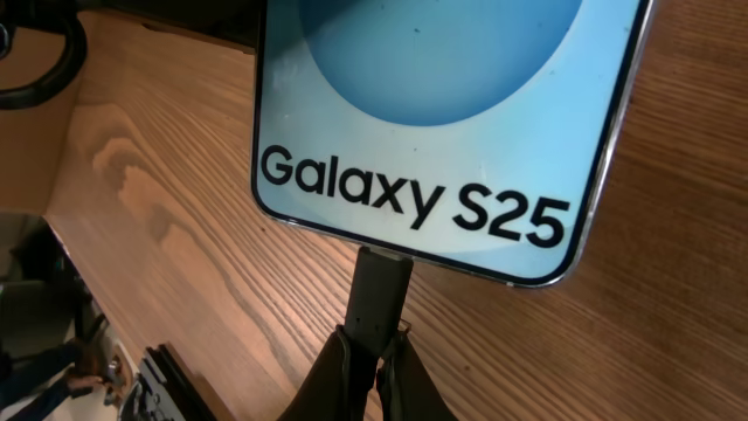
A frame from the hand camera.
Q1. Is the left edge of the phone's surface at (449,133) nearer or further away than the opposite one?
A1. Further away

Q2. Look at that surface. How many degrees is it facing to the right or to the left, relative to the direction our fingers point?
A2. To the left by 22°

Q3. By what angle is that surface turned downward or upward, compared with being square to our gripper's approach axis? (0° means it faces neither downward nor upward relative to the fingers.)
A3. Upward by 13°

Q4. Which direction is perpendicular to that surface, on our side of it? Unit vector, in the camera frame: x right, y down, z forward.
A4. [-0.37, 0.18, -0.91]

